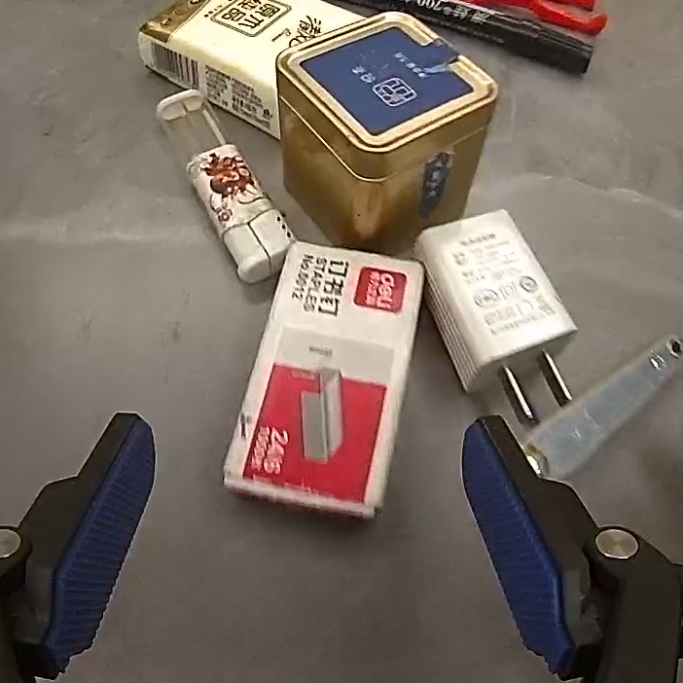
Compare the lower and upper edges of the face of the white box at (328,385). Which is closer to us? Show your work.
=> Normal (right, down, forward): (0.04, -0.42, -0.91)
Result: lower
